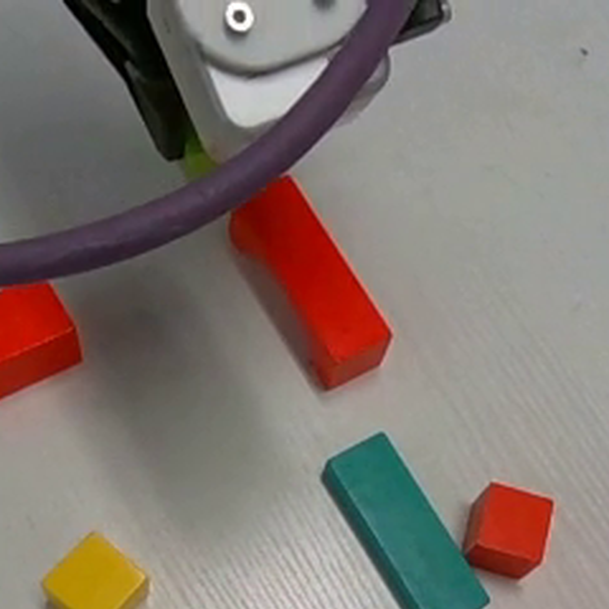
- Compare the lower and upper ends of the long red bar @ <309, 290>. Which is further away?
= The upper end.
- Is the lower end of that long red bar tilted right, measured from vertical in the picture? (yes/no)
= Yes.
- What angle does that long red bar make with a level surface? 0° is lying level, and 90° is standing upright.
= 0°.
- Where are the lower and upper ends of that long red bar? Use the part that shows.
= <362, 377> and <253, 198>
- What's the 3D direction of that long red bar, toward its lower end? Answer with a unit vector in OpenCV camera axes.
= [0.49, 0.78, -0.38]
